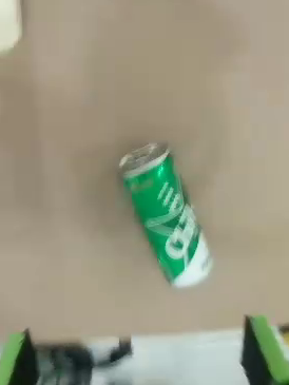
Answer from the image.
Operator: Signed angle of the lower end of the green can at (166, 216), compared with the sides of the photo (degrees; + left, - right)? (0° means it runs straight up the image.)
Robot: -23
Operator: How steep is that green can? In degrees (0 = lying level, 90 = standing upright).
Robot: 1 degree
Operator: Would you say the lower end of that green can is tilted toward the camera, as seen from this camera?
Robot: no
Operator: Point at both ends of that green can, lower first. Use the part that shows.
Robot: (195, 284) and (137, 148)
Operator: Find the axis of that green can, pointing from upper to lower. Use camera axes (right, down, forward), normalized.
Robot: [0.38, 0.84, 0.38]
